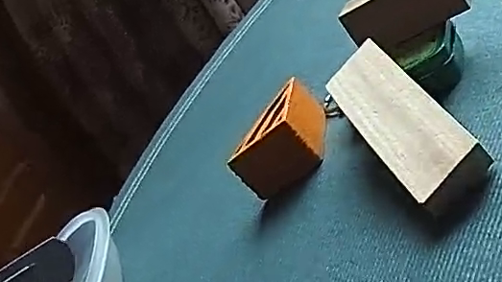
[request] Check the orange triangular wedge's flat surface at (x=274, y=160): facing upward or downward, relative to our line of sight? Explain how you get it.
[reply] Normal (right, down, forward): [-0.14, 0.54, -0.83]
Result: Downward.
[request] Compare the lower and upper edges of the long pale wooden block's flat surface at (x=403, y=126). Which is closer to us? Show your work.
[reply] Normal (right, down, forward): [-0.71, -0.45, -0.53]
Result: The lower edge.
